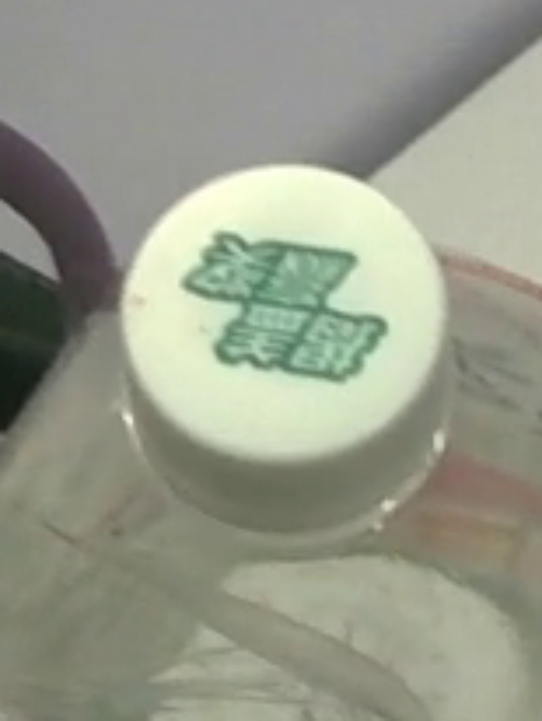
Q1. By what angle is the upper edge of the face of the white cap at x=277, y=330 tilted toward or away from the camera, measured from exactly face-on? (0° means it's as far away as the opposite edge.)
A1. 18 degrees away from the camera

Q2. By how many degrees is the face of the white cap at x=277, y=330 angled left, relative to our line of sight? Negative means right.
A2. 1

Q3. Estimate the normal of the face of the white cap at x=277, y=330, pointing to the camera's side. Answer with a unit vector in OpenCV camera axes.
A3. [-0.02, -0.29, -0.96]

